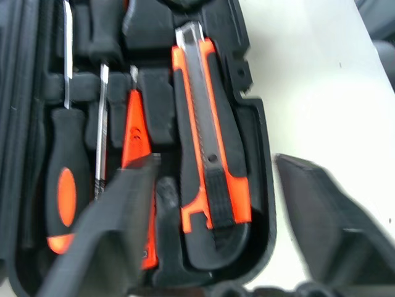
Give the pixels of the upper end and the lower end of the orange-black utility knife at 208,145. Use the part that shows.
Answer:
192,22 and 225,268
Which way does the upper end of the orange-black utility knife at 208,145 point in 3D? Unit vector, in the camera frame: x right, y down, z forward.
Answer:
[-0.11, -0.94, 0.31]
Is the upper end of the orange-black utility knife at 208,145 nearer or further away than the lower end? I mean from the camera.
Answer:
further away
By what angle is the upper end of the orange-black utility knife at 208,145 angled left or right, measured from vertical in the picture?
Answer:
8° left
